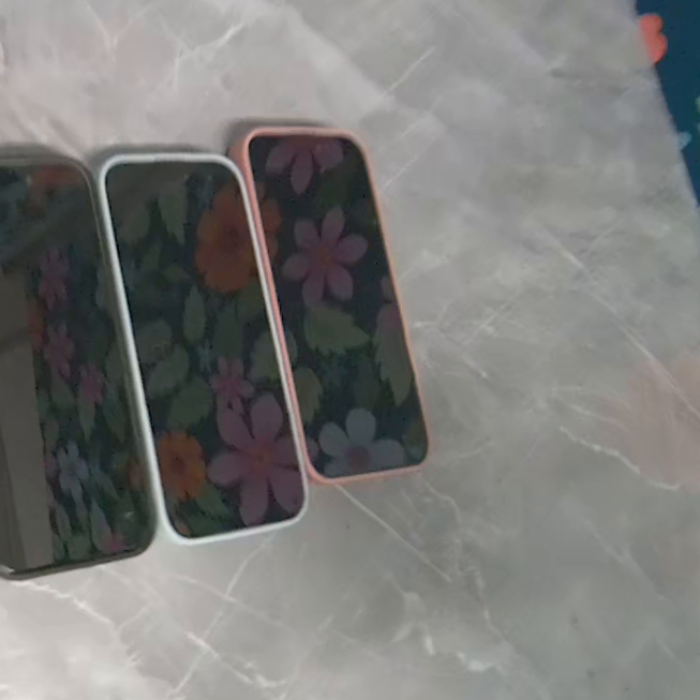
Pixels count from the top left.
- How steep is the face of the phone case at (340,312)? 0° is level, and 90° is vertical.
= 2 degrees
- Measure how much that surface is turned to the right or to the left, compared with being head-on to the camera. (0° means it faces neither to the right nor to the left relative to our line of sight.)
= right by 50 degrees
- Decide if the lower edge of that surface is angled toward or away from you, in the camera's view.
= toward
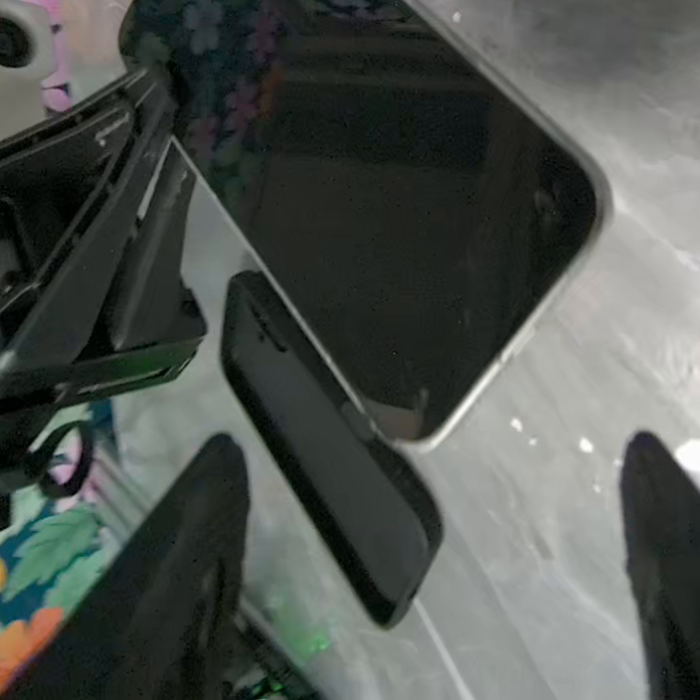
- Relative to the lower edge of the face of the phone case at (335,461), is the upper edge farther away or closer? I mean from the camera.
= closer
